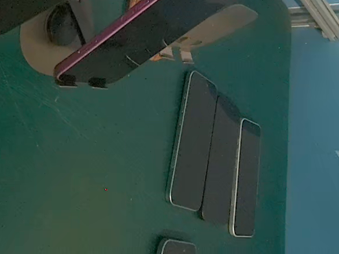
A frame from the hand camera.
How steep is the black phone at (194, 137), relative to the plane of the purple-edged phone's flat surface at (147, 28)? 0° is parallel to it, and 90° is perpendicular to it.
57 deg.
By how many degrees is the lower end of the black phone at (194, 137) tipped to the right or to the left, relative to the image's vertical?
9 deg to the left.
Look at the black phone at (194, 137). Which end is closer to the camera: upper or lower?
The lower end.
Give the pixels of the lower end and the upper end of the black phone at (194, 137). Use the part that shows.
(183, 208) and (205, 73)
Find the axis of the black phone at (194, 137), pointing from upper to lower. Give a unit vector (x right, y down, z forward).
(-0.23, 0.96, -0.16)
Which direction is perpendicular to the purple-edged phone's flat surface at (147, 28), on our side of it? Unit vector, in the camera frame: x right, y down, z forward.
(0.34, 0.92, -0.21)
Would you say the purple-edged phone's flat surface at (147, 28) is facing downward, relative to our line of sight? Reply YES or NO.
YES
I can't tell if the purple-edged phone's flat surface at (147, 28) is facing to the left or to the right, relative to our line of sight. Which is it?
To the right.
